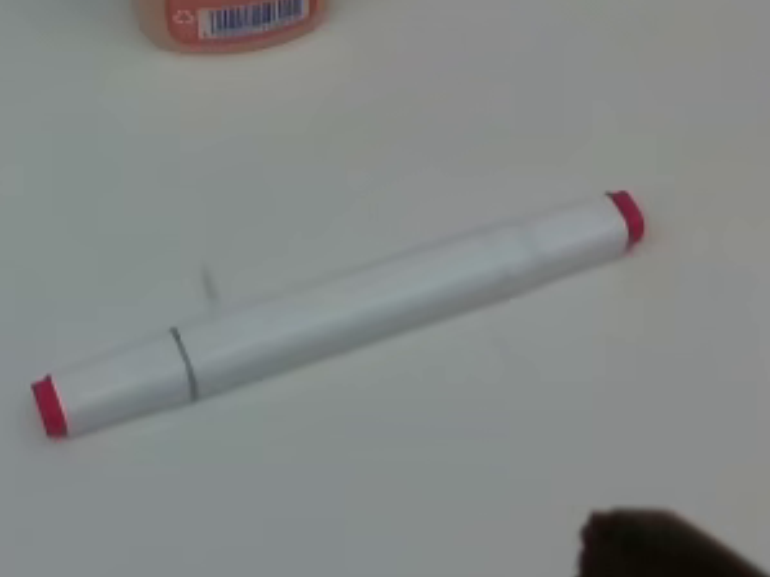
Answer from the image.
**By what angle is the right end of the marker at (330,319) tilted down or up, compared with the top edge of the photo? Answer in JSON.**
{"direction": "up", "degrees": 18}

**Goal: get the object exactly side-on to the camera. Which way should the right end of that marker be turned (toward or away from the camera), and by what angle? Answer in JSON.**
{"turn": "toward", "degrees": 15}

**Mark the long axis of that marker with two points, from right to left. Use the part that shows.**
(642,216) and (40,416)

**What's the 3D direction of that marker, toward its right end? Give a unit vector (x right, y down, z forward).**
x=0.90, y=-0.32, z=0.29

